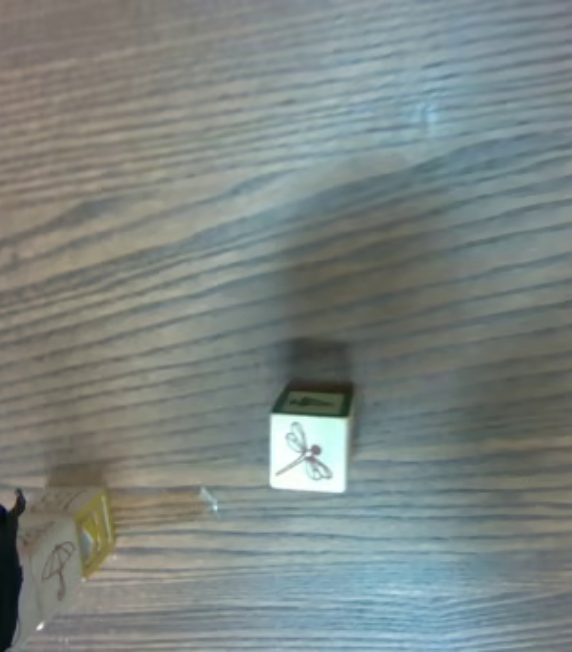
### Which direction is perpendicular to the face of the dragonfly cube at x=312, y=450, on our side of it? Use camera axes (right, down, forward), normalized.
(-0.19, 0.20, -0.96)

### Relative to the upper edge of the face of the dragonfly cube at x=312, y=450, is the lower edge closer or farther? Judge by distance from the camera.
Farther.

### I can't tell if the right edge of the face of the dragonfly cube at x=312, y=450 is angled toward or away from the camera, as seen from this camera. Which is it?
Toward the camera.

